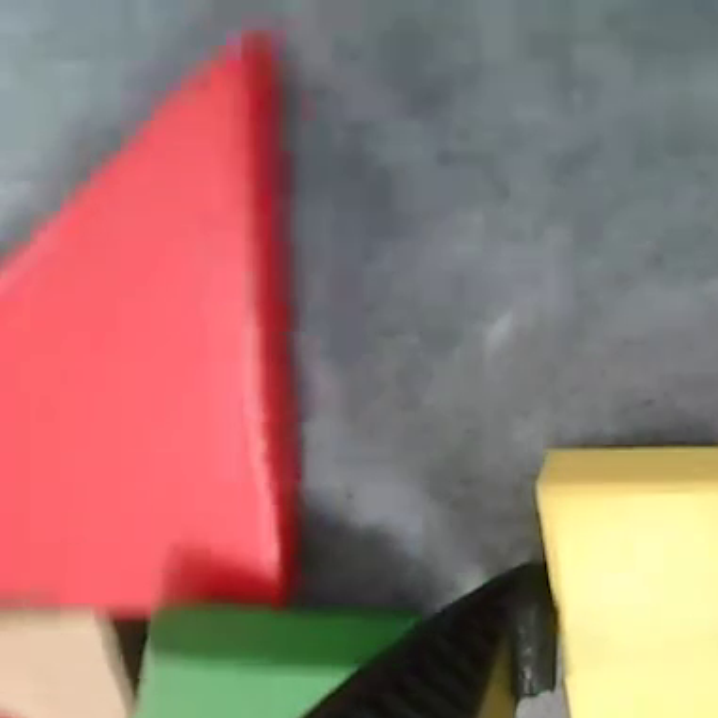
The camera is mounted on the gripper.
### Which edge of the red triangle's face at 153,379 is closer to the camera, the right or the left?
the right edge

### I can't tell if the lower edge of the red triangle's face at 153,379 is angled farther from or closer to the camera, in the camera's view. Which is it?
farther from the camera

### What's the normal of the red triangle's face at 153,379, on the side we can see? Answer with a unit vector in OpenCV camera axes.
x=-0.25, y=0.45, z=-0.85

